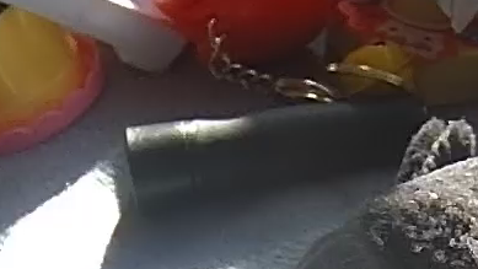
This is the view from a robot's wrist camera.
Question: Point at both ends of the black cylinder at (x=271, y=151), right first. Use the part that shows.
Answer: (x=428, y=122) and (x=116, y=186)

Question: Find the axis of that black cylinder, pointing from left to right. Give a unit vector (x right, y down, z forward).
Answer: [0.97, -0.21, 0.16]

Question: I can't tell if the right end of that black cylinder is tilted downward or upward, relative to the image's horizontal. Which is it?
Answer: up

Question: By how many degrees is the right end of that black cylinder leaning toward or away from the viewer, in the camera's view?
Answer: away by 11°

